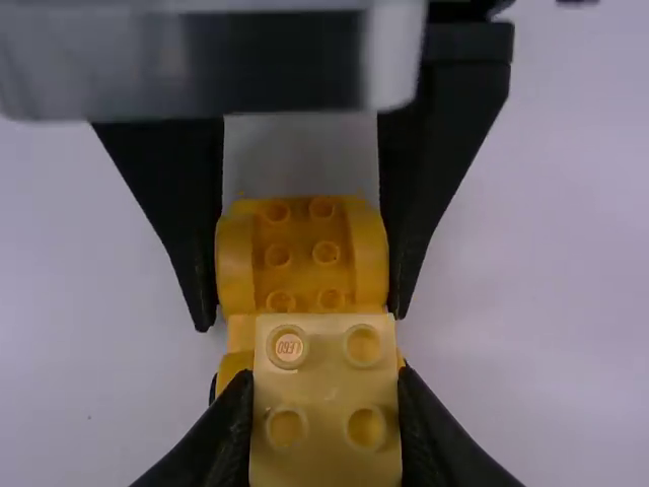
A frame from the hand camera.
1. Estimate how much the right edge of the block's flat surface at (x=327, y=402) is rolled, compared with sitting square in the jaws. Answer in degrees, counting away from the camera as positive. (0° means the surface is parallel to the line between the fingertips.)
3
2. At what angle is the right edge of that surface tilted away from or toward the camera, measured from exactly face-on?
3° away
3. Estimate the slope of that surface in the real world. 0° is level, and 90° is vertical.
1°
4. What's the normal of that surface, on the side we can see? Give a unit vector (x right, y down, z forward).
(0.04, -0.36, -0.93)
